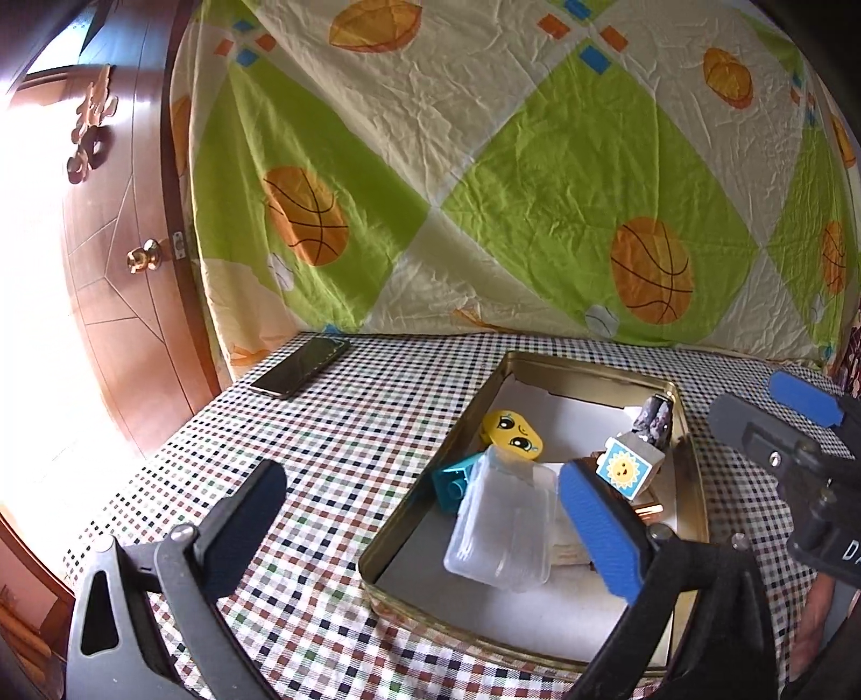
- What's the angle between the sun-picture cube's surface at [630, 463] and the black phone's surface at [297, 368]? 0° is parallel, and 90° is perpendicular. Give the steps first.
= Normal (right, down, forward): [-0.87, 0.06, -0.50]
Other normal: [-0.05, -0.89, -0.45]
Result: 78 degrees
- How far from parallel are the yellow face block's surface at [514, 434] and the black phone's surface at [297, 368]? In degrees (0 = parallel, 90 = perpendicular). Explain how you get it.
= Normal (right, down, forward): [-0.01, -0.89, -0.45]
Other normal: [-0.05, -0.89, -0.45]
Result: 3 degrees
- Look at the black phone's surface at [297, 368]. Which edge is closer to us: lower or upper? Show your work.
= Normal (right, down, forward): [-0.05, -0.89, -0.45]
Result: lower
